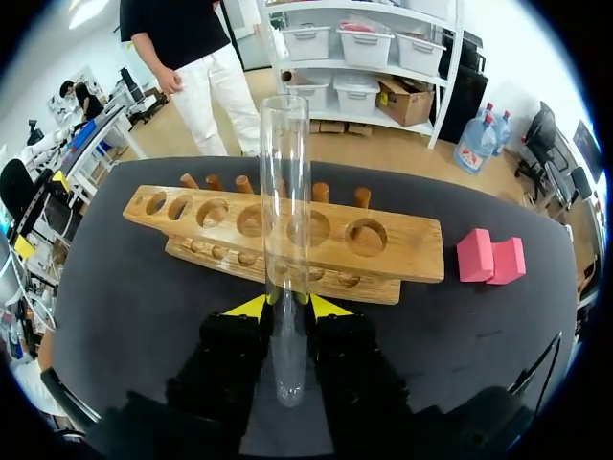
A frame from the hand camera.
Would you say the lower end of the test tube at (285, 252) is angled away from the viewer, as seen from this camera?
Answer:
Yes
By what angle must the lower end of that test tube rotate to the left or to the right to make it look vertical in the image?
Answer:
Turn it left by 1 degree
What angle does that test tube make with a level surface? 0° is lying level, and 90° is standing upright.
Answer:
32 degrees
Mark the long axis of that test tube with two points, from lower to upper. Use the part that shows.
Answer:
(291, 406) and (284, 95)
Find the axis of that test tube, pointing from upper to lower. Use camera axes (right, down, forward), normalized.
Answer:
x=0.01, y=1.00, z=0.09
